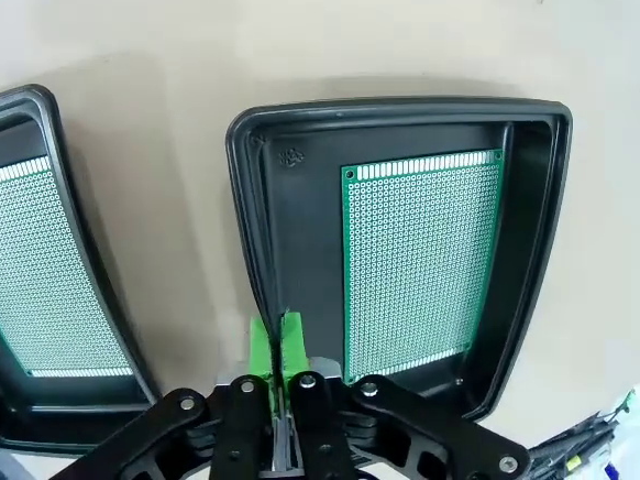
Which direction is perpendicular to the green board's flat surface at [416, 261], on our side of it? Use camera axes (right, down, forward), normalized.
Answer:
x=0.23, y=0.45, z=-0.86
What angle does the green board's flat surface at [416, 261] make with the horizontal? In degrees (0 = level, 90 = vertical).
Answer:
2 deg.
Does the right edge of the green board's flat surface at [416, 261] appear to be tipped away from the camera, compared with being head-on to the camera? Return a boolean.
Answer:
True
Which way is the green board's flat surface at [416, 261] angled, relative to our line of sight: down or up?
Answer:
Down.
